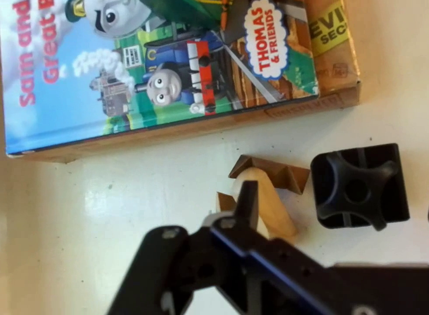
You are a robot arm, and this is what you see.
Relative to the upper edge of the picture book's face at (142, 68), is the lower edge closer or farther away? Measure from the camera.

closer

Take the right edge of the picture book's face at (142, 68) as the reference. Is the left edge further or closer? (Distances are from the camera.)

further

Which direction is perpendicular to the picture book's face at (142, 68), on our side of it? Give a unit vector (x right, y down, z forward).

(-0.40, -0.07, -0.91)

